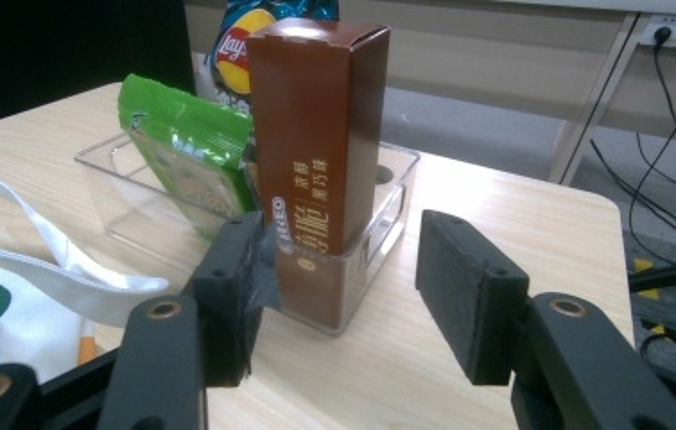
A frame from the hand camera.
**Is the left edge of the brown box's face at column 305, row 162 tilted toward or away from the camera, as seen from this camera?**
Away.

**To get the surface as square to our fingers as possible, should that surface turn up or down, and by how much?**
Turn it 20 degrees up.

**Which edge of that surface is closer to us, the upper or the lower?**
Upper.

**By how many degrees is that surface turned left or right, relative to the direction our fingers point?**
29 degrees left.

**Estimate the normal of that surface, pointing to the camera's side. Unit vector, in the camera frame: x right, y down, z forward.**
x=-0.40, y=0.53, z=-0.75

